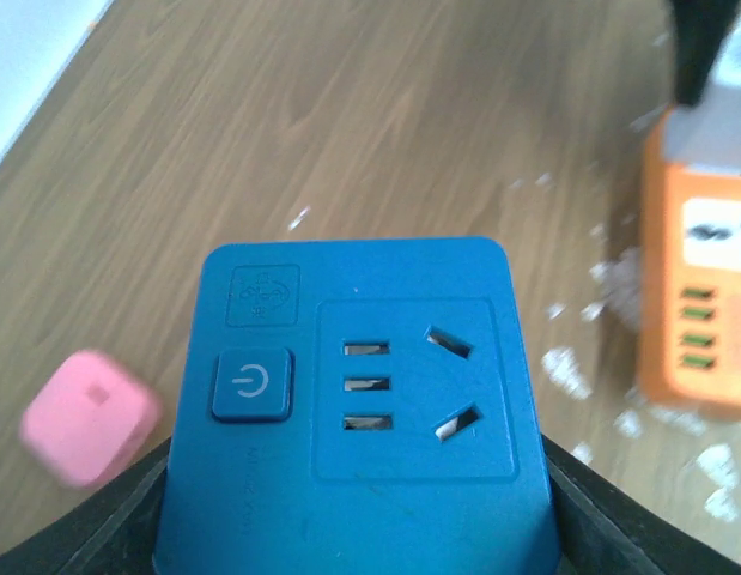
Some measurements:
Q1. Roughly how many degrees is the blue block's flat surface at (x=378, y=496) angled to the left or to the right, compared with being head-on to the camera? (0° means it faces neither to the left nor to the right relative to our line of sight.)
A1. 0 degrees

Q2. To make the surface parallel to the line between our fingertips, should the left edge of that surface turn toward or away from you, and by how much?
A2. Turn it 1 degree toward me

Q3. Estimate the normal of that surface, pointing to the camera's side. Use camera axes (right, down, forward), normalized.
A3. [-0.01, -0.48, -0.88]

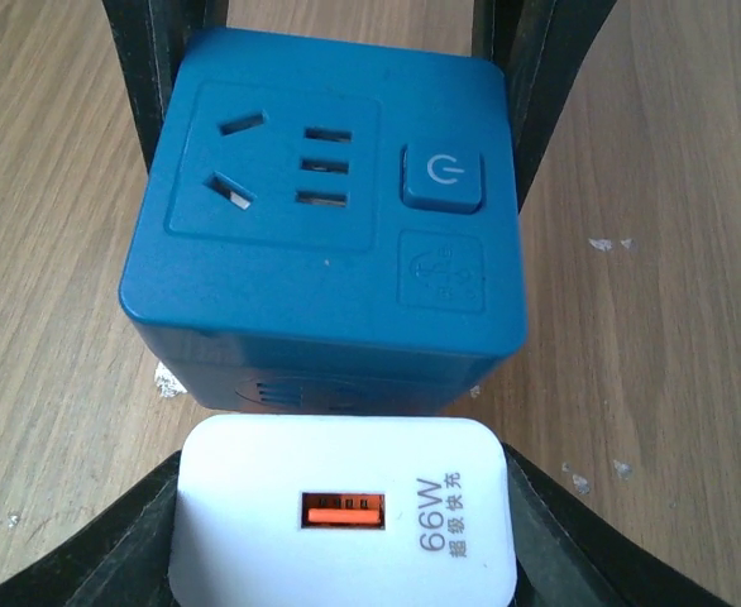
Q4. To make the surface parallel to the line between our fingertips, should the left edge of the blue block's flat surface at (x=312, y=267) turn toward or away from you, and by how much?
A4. Turn it 5 degrees away from me

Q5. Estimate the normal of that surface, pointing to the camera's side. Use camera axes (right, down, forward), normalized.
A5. [0.13, -0.41, -0.90]

